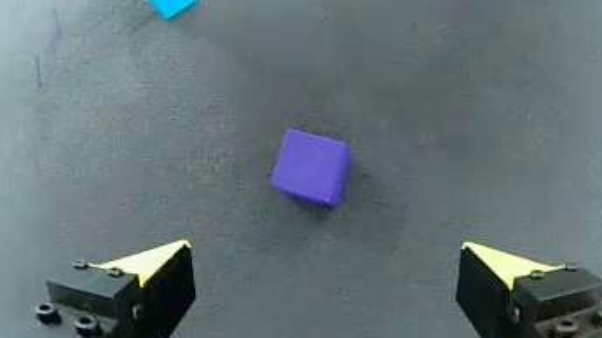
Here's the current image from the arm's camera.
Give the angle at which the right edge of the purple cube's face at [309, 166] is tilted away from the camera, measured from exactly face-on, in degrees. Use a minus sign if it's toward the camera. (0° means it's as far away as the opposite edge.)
-8
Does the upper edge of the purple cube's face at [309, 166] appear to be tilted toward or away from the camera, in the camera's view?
away from the camera
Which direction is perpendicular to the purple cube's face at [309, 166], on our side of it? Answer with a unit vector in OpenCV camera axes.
x=-0.16, y=-0.21, z=-0.97
